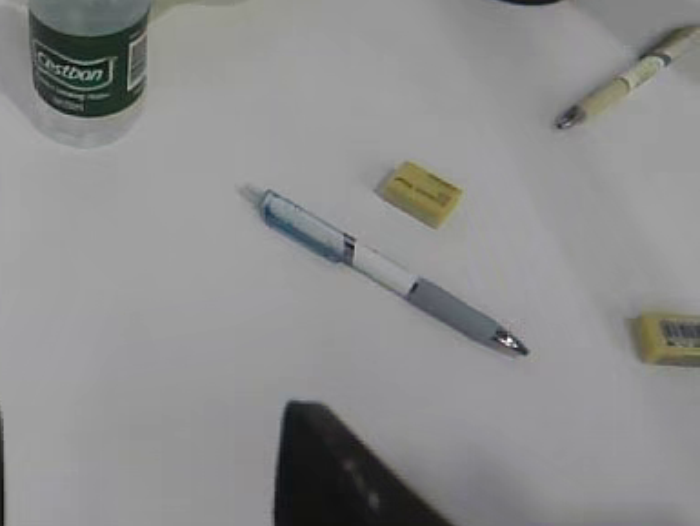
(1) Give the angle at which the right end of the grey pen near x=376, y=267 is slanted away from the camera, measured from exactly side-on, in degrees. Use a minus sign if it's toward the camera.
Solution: -7
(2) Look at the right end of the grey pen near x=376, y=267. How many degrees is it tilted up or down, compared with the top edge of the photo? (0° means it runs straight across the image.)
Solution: down by 30°
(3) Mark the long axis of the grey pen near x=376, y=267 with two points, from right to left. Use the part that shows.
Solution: x=527, y=354 and x=240, y=189
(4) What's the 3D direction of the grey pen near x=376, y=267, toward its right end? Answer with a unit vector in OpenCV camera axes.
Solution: (0.85, 0.51, -0.14)
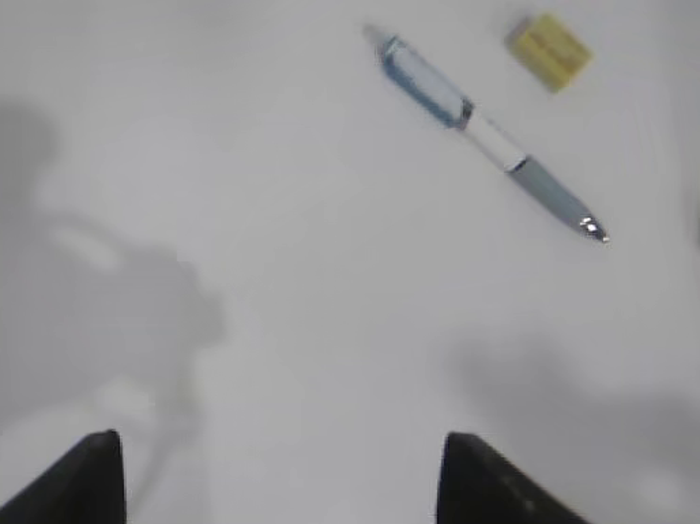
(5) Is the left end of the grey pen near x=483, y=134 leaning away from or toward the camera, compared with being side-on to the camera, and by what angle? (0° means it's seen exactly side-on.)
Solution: toward by 5°
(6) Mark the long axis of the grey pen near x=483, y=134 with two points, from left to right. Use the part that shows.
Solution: x=363, y=30 and x=607, y=241
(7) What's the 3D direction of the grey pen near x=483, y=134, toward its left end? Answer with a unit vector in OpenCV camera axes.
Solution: (-0.75, -0.65, -0.07)
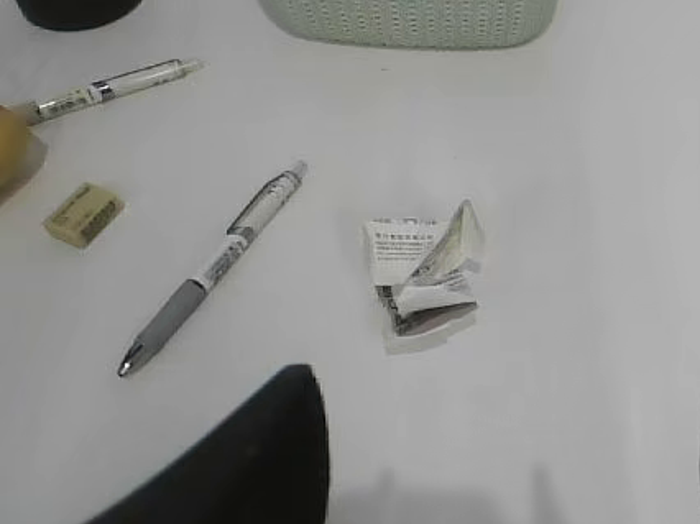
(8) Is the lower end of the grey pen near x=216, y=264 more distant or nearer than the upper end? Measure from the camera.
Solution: nearer
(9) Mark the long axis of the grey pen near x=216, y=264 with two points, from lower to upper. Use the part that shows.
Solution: x=121, y=377 and x=302, y=161
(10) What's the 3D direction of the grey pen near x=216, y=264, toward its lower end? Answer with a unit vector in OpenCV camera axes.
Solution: (-0.49, 0.72, -0.48)
